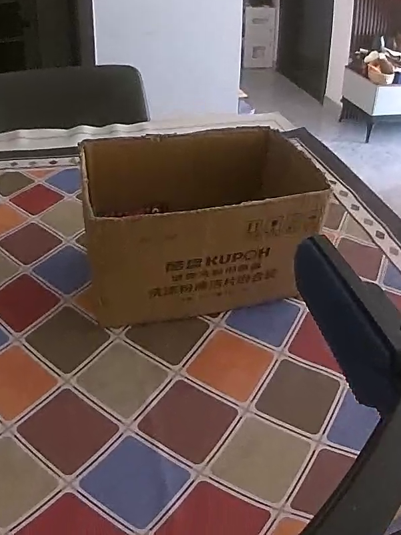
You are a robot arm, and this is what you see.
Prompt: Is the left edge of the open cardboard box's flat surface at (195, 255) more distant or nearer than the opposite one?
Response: Nearer.

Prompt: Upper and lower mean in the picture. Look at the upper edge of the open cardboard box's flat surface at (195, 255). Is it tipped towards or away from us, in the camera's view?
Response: Towards us.

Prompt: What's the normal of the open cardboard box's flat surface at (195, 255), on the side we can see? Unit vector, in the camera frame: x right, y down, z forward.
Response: (0.25, 0.70, -0.67)

